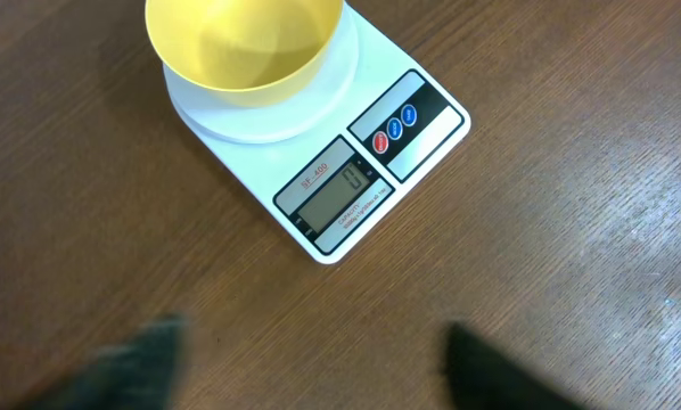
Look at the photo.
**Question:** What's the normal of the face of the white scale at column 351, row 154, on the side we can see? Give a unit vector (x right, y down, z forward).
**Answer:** x=0.06, y=-0.13, z=-0.99

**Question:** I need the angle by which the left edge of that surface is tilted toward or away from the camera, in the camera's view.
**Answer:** toward the camera by 5 deg

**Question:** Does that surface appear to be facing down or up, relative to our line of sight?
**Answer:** up

